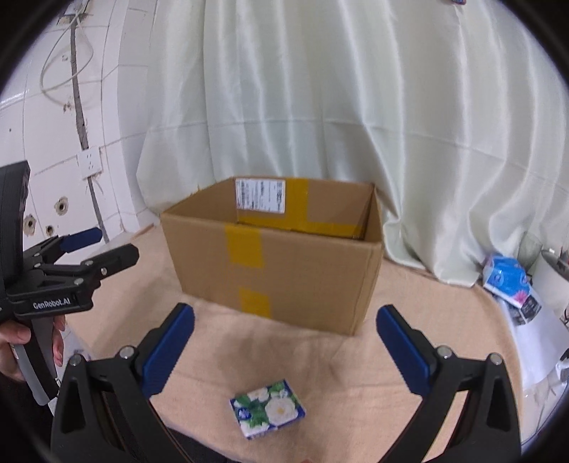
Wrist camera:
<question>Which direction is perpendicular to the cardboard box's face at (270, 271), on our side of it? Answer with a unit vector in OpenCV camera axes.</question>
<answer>[-0.33, 0.46, -0.82]</answer>
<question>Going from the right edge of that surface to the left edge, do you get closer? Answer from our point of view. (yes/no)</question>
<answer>no</answer>
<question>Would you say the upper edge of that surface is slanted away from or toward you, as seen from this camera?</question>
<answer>toward me</answer>
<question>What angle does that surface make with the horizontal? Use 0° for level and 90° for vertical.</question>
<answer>89°</answer>
